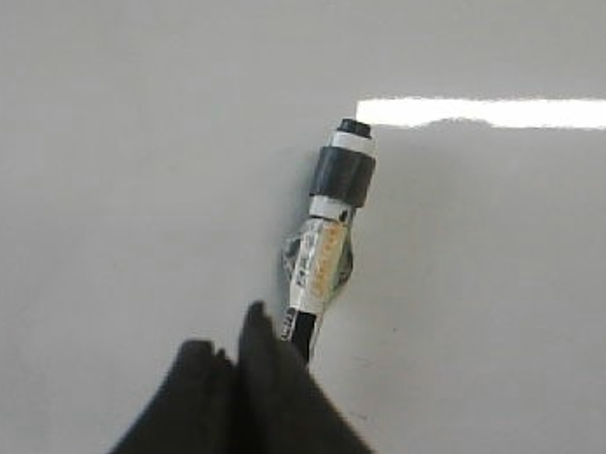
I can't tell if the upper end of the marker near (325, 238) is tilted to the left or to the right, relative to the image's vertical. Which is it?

to the right

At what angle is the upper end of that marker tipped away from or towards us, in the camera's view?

towards us by 5 degrees

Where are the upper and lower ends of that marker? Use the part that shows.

(358, 120) and (292, 356)

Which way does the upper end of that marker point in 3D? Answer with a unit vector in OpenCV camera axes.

x=0.26, y=-0.96, z=-0.08

